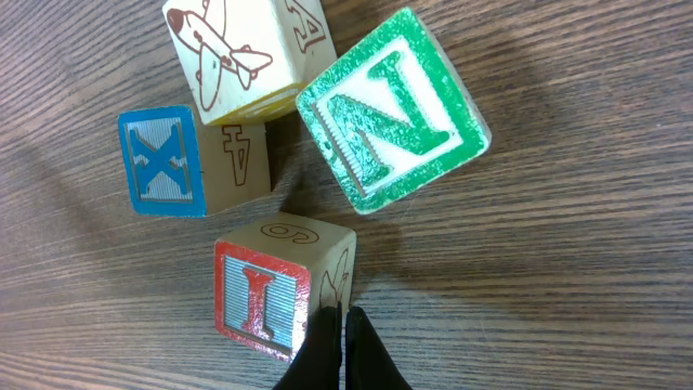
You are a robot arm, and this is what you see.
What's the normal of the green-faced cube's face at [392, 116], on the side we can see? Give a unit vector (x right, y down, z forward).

(-0.41, 0.21, -0.89)

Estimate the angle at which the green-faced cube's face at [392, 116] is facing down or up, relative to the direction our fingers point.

Up by 11°

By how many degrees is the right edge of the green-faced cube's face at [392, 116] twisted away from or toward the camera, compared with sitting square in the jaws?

Toward by 24°

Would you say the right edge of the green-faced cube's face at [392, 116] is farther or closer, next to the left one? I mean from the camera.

Closer

